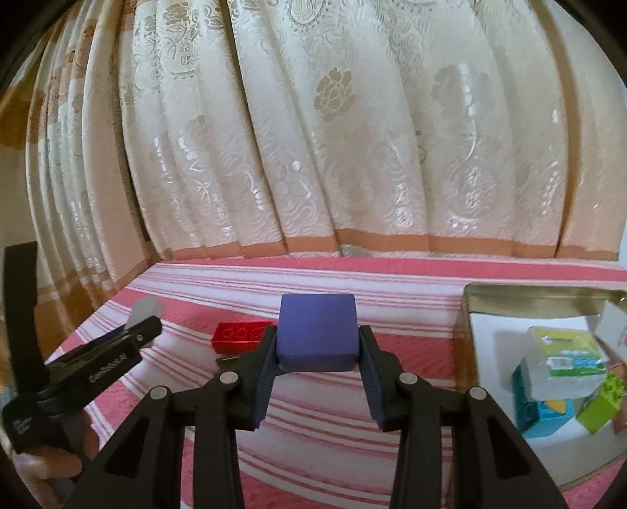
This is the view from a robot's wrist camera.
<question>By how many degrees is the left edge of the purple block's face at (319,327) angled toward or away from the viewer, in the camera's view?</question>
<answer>2 degrees toward</answer>
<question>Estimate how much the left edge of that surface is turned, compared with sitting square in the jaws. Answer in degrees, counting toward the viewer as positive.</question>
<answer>1</answer>
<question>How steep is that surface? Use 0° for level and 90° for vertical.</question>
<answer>23 degrees</answer>
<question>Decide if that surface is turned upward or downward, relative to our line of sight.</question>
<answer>Up</answer>
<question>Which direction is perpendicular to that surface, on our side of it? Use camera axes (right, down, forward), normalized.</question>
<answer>(0.00, -0.70, -0.72)</answer>
